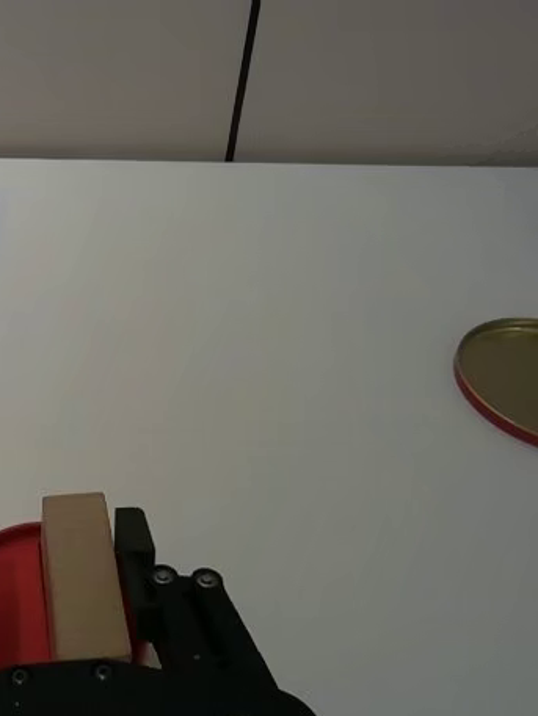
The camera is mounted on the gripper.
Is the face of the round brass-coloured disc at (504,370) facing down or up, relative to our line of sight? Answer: up
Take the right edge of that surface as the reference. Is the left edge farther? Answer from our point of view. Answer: no
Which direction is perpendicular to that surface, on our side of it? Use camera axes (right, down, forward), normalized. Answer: (0.22, -0.60, -0.77)
